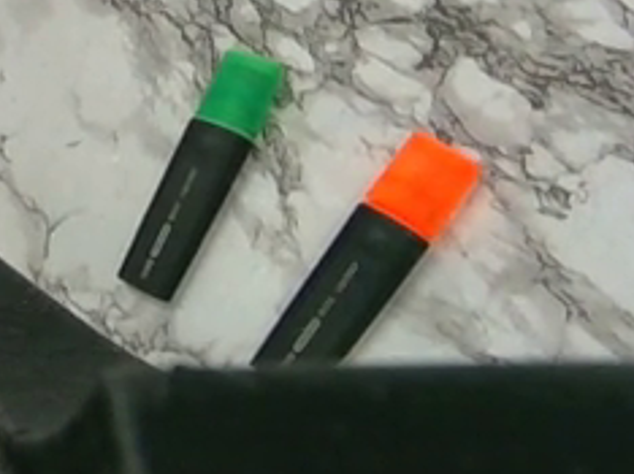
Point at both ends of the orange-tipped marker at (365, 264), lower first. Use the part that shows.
(275, 379) and (456, 147)
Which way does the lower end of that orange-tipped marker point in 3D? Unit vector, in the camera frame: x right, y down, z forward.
[-0.59, 0.80, -0.10]
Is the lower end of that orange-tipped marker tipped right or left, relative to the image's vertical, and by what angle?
Left by 38°.
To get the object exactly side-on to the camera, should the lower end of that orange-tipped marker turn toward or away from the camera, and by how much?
Turn it away from the camera by 6°.
